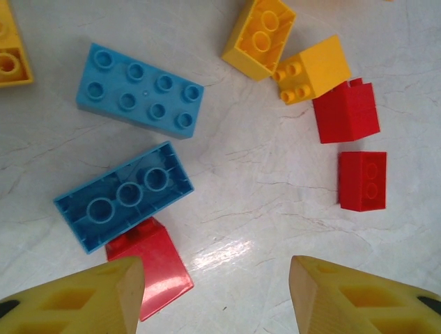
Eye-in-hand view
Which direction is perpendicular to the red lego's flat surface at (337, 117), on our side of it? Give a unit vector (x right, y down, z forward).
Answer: x=-0.87, y=0.28, z=-0.42
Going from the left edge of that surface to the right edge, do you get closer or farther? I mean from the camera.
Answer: Closer.
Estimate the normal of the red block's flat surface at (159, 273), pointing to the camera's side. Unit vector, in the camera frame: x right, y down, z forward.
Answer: x=0.44, y=0.01, z=-0.90
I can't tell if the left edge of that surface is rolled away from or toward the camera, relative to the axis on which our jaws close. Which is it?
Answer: Toward.
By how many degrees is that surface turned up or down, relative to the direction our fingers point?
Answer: Up by 25 degrees.
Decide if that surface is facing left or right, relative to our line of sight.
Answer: Right.
